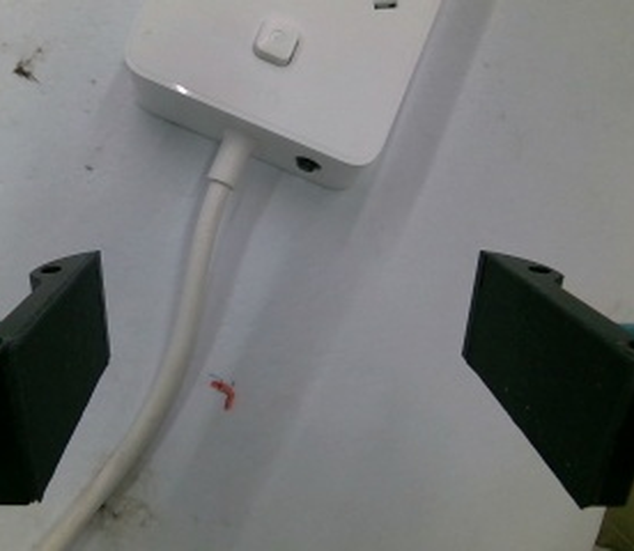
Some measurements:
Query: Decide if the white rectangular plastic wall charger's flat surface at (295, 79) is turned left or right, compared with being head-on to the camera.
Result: right
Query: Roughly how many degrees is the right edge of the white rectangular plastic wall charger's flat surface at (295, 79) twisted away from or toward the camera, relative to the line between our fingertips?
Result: away by 4°
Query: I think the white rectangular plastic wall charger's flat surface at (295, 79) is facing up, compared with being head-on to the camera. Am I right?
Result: yes
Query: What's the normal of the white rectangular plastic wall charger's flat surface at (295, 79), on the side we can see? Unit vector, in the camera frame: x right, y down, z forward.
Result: [0.21, -0.08, -0.98]
